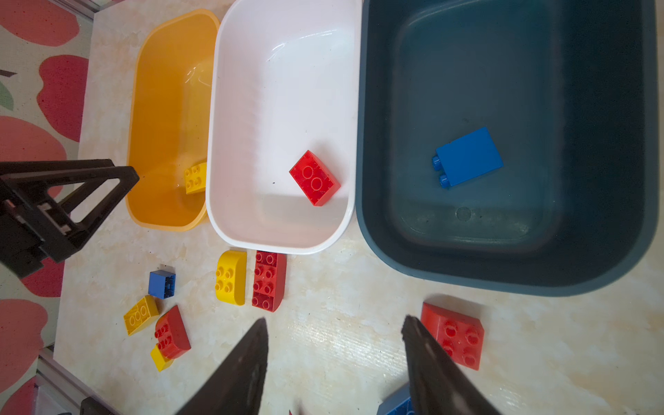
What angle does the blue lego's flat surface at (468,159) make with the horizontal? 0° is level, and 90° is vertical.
1 deg.
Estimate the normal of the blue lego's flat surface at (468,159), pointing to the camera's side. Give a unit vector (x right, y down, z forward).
(-0.41, -0.03, -0.91)
